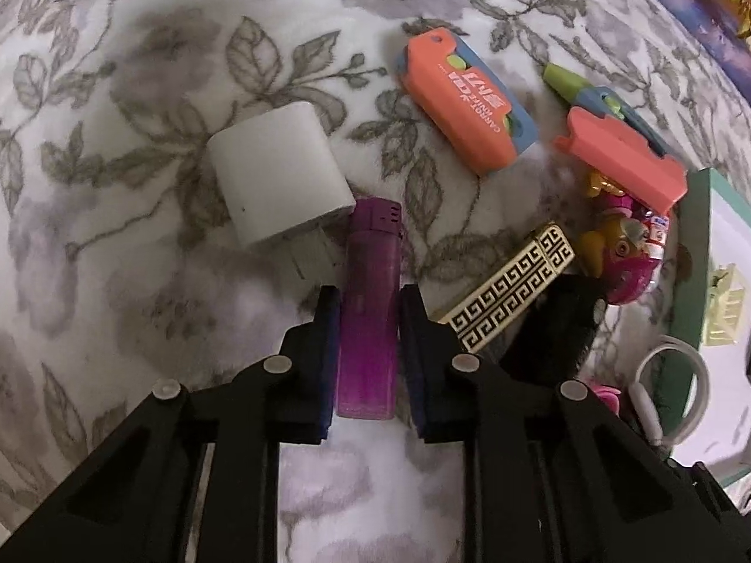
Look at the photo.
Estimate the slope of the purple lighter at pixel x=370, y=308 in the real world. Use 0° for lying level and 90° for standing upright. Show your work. Ends: upper x=378, y=197; lower x=362, y=418
Axis, lower to upper (right, down, forward): [0.06, -0.98, 0.21]
Up: [0.18, -0.05, -0.98]
Result: 8°
